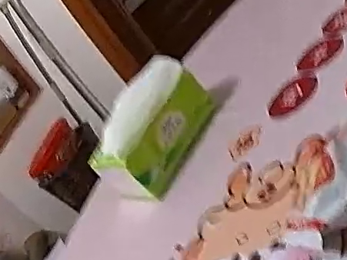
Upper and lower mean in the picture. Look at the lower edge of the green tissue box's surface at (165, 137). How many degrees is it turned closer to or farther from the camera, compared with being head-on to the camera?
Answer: closer to the camera by 2°
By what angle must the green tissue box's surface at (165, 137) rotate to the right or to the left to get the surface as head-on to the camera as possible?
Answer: turn it to the left by 32°
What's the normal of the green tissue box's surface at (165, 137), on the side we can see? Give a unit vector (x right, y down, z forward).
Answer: x=0.54, y=-0.04, z=-0.84
